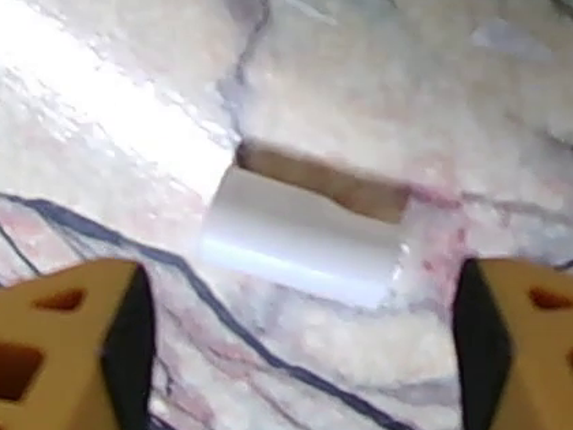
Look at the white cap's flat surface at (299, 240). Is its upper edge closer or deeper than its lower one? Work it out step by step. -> Normal (right, down, forward): (-0.15, 0.46, -0.88)
Result: Closer
